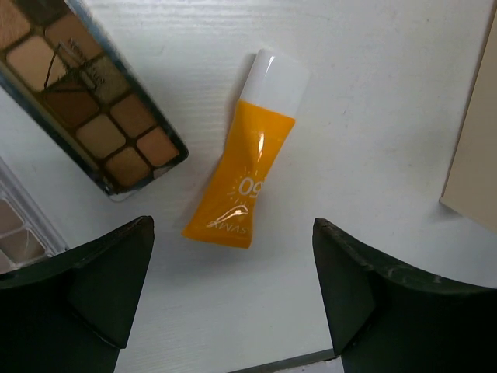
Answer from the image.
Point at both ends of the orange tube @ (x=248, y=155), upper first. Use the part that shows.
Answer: (x=286, y=57) and (x=211, y=246)
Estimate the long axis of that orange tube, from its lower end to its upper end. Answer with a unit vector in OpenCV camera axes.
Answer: x=0.37, y=-0.90, z=-0.25
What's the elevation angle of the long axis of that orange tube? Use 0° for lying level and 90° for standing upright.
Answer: 3 degrees
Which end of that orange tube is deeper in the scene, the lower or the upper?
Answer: The lower end
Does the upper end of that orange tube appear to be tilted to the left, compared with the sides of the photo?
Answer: No
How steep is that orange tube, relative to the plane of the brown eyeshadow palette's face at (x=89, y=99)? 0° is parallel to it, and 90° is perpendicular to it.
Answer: 3 degrees
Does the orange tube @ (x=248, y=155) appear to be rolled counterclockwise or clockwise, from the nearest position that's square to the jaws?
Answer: Clockwise
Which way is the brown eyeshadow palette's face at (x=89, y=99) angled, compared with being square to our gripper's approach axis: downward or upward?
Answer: Upward
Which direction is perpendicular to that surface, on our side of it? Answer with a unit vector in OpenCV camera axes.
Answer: x=0.26, y=0.41, z=-0.88
